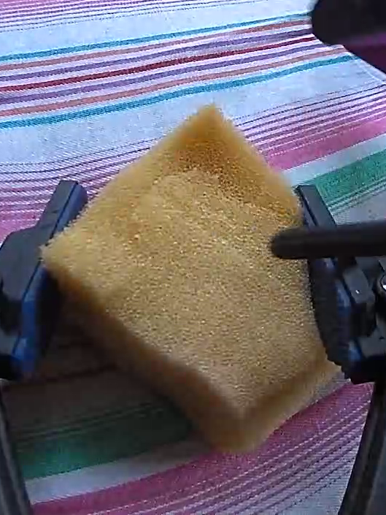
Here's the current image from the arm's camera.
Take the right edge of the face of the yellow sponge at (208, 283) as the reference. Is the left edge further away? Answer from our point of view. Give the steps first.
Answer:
Normal (right, down, forward): x=0.22, y=-0.22, z=-0.95
Result: no
